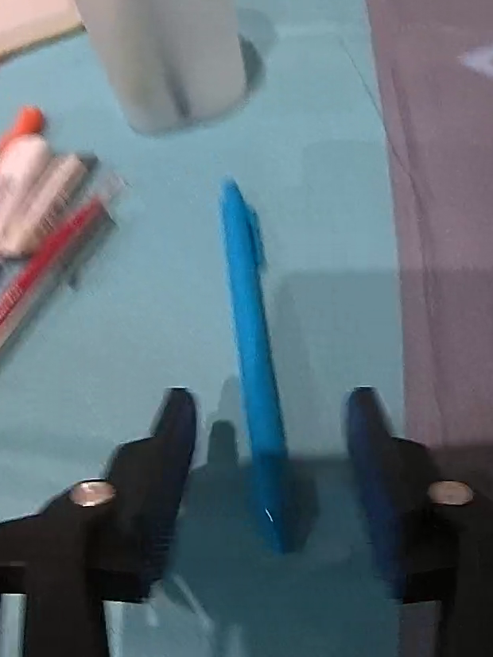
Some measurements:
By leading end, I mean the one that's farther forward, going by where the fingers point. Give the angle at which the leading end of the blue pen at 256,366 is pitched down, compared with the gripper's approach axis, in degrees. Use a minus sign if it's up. -42
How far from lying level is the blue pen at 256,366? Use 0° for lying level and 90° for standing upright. 2°
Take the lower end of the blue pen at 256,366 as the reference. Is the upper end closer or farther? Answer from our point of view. Farther
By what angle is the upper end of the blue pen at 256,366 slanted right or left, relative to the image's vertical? Left by 7°
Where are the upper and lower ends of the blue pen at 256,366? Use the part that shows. 235,179 and 279,552
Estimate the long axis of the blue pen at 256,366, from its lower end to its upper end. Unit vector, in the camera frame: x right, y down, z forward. [-0.09, -0.88, 0.46]
